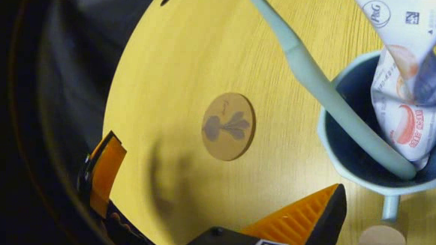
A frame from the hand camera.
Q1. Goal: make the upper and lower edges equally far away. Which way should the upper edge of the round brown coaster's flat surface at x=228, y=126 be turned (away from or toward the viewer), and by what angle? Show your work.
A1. Normal (right, down, forward): (-0.70, -0.19, -0.69)
Result: turn it 13° toward the viewer

